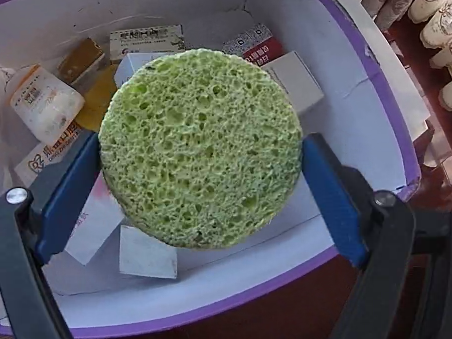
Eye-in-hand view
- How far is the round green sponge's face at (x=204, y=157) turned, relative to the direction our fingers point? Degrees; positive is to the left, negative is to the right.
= -5
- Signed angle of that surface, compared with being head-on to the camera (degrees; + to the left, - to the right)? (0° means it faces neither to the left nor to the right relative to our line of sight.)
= -5
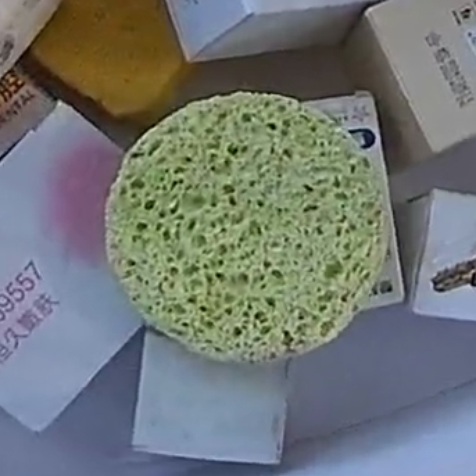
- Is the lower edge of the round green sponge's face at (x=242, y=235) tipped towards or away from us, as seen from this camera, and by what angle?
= 1° away
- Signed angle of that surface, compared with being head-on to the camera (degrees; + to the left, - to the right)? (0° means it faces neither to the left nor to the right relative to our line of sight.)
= 2
